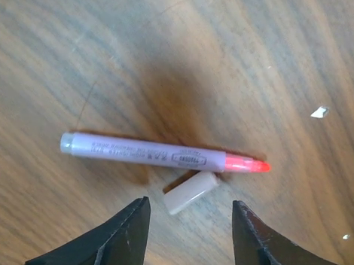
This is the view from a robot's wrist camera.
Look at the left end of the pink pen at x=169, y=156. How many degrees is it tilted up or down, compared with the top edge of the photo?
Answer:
up by 7°
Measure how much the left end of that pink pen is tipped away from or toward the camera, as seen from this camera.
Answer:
toward by 2°
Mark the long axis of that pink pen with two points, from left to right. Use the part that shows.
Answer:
x=60, y=143 and x=270, y=167
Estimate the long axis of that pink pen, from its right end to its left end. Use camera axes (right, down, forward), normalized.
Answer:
(-0.99, -0.12, -0.05)
